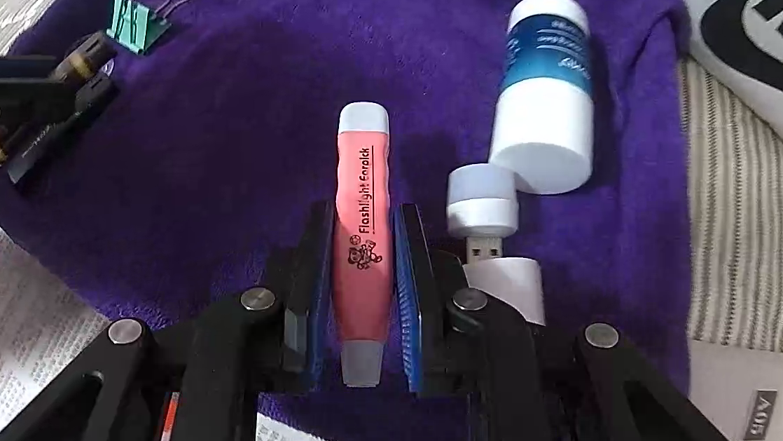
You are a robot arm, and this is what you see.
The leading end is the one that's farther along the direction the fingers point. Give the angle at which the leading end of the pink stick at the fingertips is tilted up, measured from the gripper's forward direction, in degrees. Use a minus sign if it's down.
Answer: 37
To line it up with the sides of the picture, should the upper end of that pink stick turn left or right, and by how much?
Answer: 0 degrees
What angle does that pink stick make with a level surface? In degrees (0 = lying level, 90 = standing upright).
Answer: 1 degree
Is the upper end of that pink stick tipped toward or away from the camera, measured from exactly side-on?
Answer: away from the camera
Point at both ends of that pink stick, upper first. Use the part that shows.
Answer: 363,102 and 362,387
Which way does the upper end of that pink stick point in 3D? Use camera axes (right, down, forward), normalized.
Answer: (-0.03, -0.92, 0.38)
